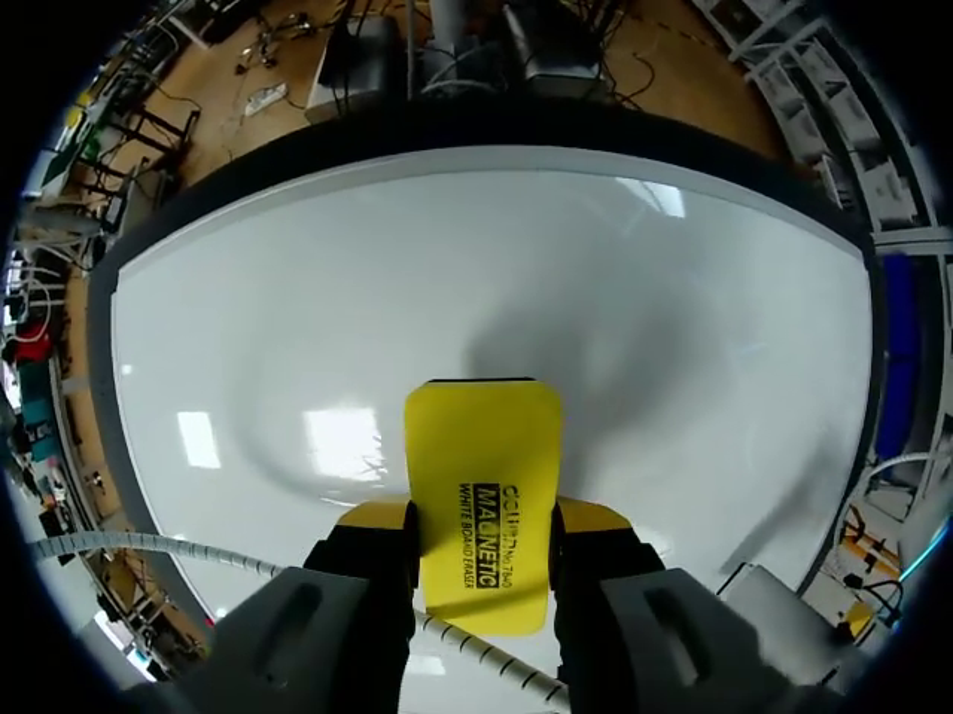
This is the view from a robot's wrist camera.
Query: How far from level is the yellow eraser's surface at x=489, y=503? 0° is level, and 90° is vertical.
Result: 8°
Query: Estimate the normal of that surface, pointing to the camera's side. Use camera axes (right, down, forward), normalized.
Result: x=-0.02, y=-0.06, z=-1.00
